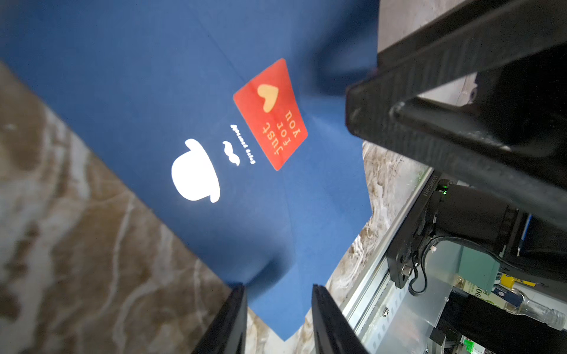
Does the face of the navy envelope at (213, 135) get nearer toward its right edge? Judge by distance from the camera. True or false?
false

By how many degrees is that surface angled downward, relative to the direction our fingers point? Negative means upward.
-9

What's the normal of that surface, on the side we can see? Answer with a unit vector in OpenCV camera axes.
[0.61, 0.22, -0.76]

